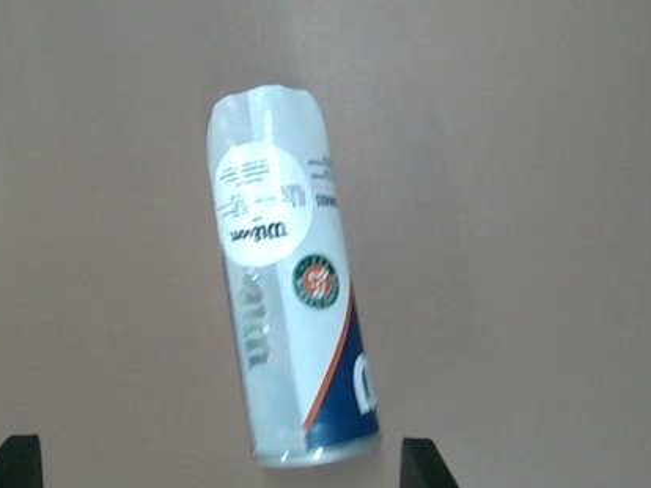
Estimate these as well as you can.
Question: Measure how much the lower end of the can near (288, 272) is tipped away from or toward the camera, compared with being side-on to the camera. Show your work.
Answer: Ends: lower (320, 464); upper (257, 87)
Axis, upper to lower (right, down, forward): x=0.17, y=0.98, z=-0.11
Result: 5° toward.

